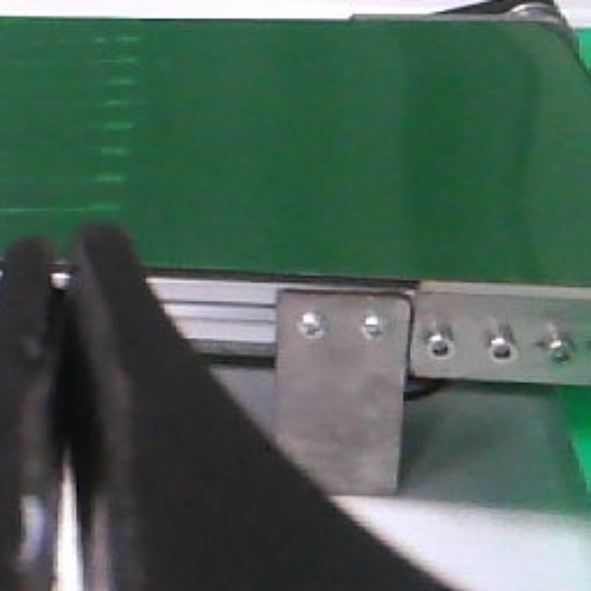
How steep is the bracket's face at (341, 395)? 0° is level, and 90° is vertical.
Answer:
87°
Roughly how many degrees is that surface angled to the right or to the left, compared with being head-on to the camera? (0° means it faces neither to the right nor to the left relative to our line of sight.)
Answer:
4° left
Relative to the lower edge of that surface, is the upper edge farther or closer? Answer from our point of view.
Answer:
closer
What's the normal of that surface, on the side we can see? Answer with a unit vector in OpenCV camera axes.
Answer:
[-0.07, 0.63, -0.77]
